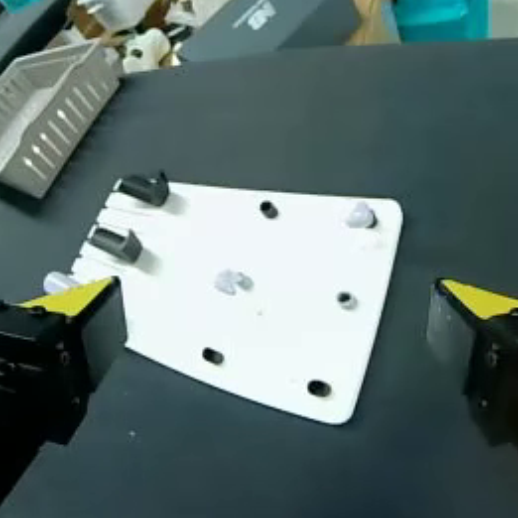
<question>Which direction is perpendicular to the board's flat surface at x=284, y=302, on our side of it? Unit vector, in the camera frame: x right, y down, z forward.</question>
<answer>x=-0.42, y=-0.40, z=-0.81</answer>
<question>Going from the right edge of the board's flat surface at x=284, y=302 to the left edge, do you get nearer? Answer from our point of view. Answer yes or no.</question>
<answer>no</answer>
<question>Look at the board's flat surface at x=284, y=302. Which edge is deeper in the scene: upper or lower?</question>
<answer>the upper edge</answer>
